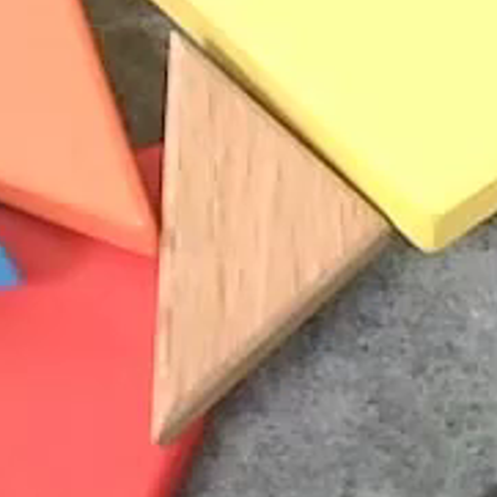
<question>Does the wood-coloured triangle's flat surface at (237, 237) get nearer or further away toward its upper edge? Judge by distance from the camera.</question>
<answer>Further away</answer>
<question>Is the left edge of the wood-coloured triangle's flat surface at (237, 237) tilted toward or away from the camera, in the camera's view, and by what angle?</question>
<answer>Away from the camera by 4 degrees</answer>
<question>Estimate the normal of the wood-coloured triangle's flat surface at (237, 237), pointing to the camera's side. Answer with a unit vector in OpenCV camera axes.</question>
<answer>(-0.07, -0.29, -0.95)</answer>
